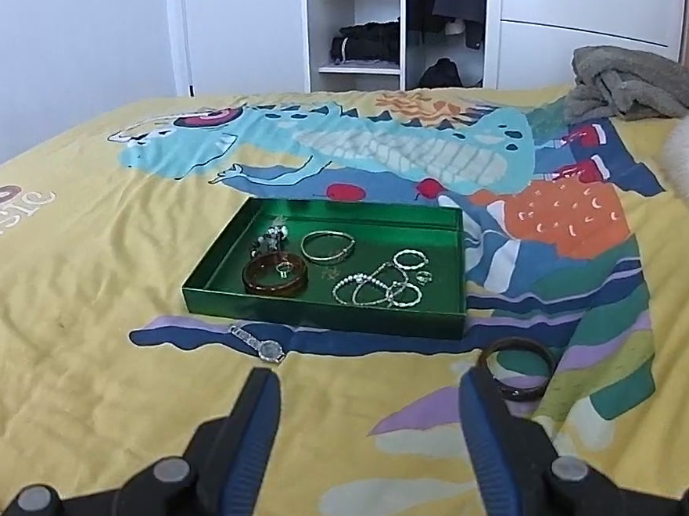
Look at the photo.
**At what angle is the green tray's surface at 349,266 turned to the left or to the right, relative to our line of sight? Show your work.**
Normal (right, down, forward): [-0.04, -0.83, -0.56]
Result: 4 degrees left

